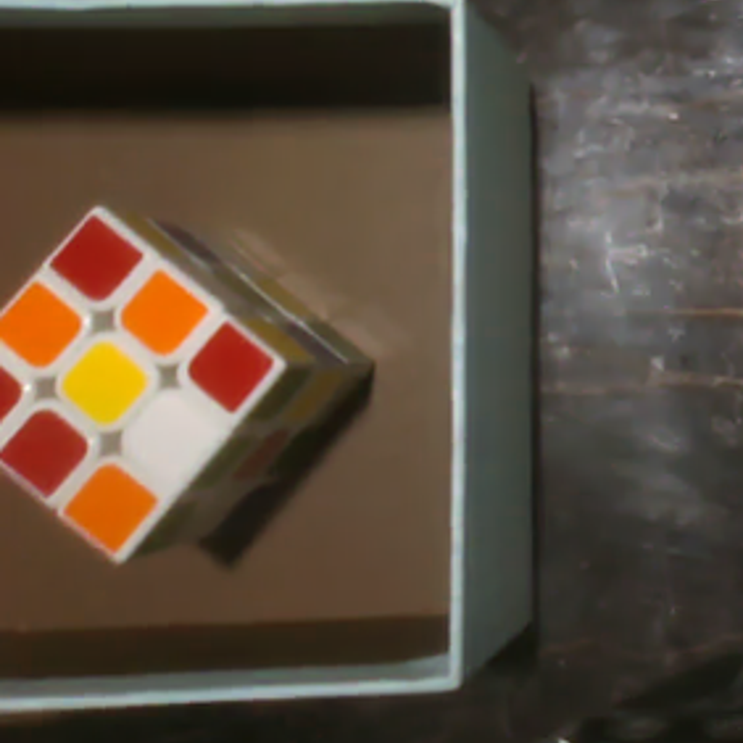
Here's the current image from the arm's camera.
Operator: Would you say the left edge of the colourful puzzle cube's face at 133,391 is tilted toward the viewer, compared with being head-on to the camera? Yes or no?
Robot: no
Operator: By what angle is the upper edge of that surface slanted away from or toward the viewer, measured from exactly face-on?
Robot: 1 deg away from the viewer
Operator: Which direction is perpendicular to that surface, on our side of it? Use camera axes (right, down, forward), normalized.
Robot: [-0.31, -0.02, -0.95]
